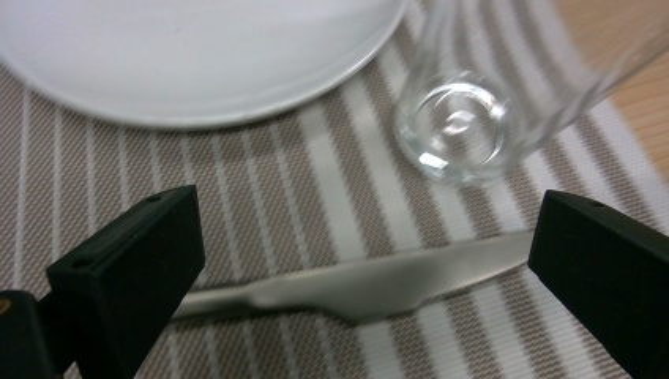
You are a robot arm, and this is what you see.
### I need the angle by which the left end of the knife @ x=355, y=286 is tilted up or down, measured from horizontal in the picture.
8° down.

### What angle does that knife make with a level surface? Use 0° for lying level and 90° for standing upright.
0°.

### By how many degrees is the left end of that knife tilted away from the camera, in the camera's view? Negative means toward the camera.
-10

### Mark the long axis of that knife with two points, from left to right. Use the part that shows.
x=172, y=312 and x=540, y=258

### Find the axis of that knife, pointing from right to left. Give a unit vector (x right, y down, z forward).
(-0.99, 0.11, -0.12)

